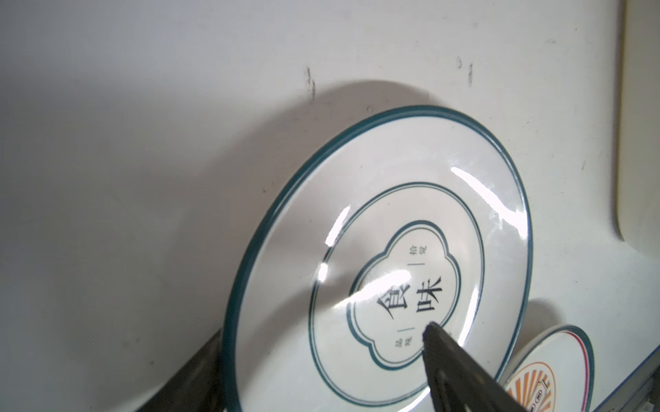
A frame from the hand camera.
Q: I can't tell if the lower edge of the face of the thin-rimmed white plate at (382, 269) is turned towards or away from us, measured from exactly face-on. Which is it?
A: Away
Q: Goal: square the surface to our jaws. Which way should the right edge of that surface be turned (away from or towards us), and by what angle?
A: Turn it 24 degrees towards us
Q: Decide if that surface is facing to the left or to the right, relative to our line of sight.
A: Right
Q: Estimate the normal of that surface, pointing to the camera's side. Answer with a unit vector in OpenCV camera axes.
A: x=0.42, y=0.18, z=-0.89
